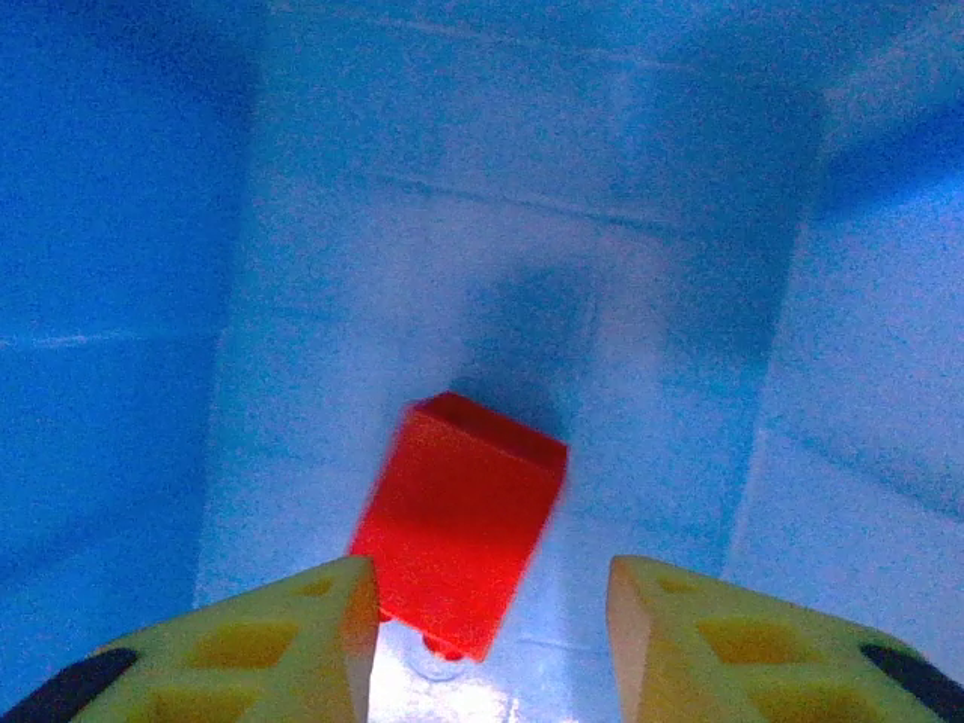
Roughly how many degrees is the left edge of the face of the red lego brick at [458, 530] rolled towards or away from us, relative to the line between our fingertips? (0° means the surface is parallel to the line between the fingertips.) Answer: away from us by 4°
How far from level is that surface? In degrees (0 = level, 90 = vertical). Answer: 3°
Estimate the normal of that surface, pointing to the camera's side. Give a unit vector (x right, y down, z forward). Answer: [-0.08, 0.05, -1.00]
